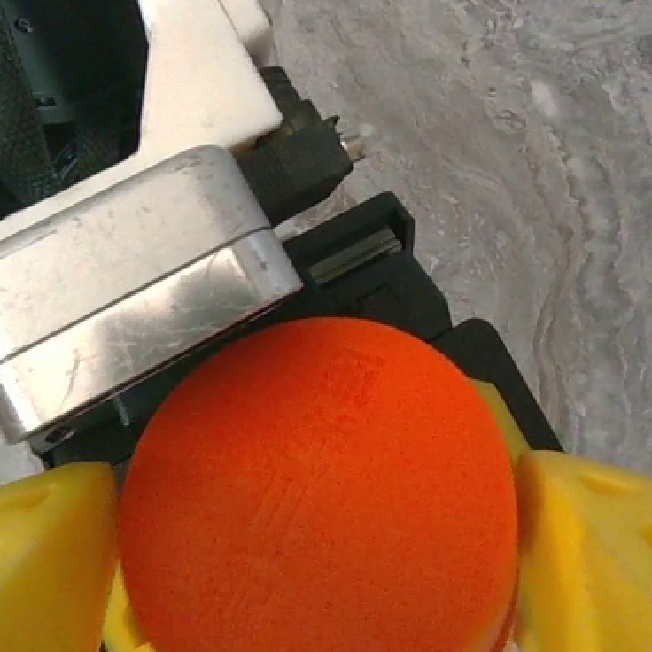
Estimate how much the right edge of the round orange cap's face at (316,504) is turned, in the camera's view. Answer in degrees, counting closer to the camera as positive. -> 4
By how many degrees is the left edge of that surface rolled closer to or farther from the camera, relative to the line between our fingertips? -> Farther by 3°.
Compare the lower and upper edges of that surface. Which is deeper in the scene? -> Upper.
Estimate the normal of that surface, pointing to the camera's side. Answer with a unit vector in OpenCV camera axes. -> [-0.05, -0.39, -0.92]
